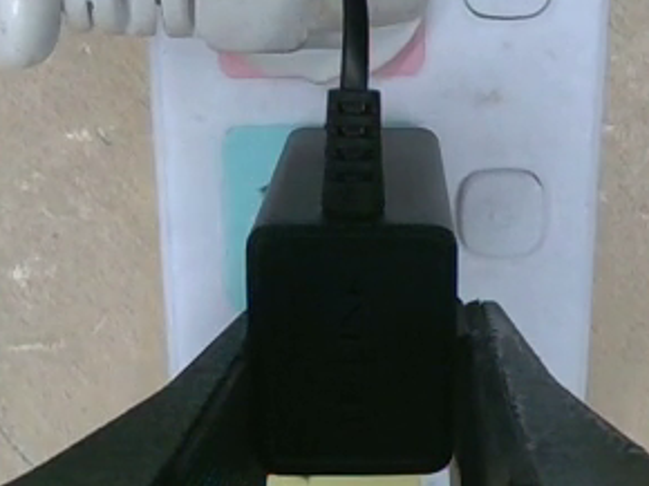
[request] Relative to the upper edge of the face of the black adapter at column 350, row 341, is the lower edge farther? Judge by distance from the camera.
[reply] yes
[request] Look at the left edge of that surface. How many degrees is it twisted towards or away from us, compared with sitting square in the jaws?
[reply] 5° towards
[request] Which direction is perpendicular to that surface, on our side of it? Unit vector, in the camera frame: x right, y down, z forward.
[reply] x=-0.01, y=0.31, z=-0.95
